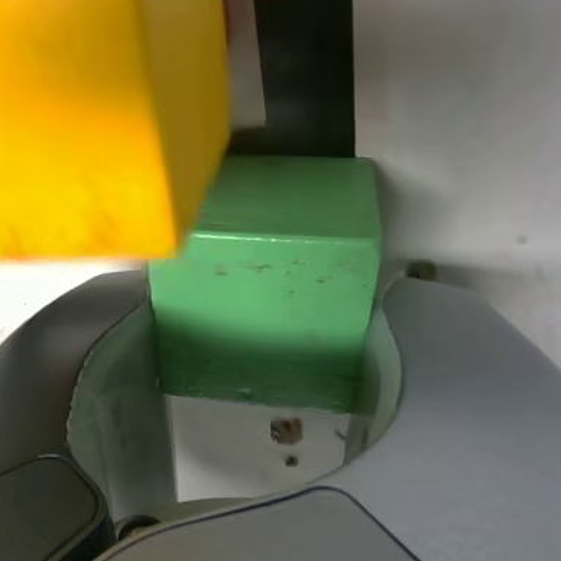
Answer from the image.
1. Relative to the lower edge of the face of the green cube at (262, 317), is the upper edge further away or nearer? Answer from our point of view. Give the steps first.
Normal (right, down, forward): (-0.05, 0.47, -0.88)
Result: nearer
